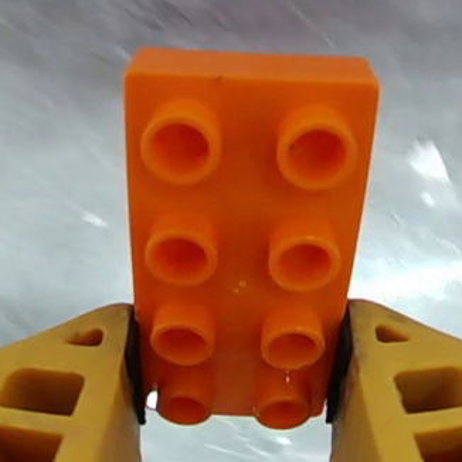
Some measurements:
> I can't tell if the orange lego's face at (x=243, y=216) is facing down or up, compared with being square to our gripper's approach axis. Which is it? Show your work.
Normal (right, down, forward): (-0.02, 0.49, -0.87)
Fingers: (0.00, -0.72, 0.69)
Result: Up
